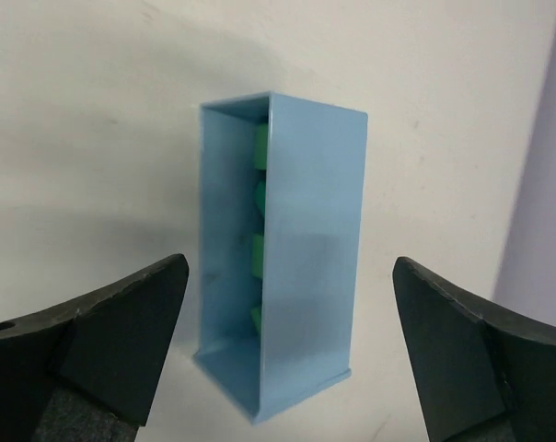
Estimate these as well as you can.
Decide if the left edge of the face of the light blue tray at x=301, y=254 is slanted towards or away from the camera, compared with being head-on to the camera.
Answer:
Towards.
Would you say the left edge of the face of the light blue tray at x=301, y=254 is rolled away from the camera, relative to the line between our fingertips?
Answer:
No.
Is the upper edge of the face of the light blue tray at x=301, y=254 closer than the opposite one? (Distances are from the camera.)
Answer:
Yes.
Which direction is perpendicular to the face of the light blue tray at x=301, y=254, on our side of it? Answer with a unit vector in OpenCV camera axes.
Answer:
(0.58, 0.16, -0.80)
